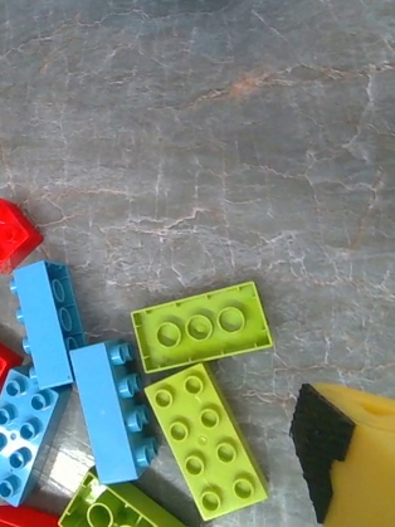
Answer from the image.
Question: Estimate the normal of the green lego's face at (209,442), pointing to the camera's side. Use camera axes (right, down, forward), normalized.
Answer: x=-0.12, y=-0.10, z=-0.99

